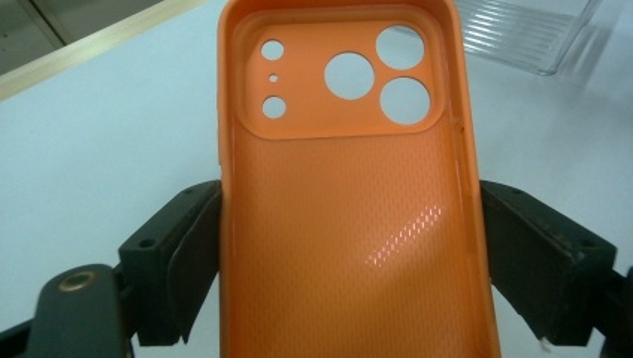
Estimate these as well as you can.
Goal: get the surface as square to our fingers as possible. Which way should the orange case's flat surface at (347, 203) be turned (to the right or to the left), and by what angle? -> 0 degrees.
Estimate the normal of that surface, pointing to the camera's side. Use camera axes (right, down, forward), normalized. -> (0.01, -0.16, -0.99)
